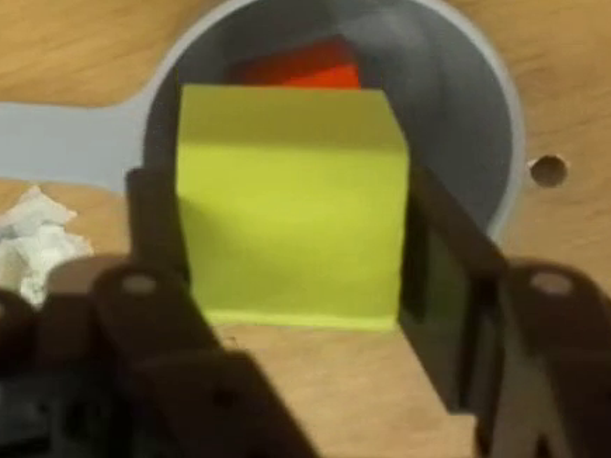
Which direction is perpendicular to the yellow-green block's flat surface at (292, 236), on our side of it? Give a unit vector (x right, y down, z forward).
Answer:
(-0.03, 0.27, -0.96)
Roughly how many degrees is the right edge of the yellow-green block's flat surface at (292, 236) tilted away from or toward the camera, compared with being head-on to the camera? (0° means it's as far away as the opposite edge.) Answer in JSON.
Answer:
{"direction": "toward", "degrees": 2}
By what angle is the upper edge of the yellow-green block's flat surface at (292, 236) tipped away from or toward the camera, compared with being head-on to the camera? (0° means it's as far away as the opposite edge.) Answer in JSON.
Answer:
{"direction": "toward", "degrees": 16}
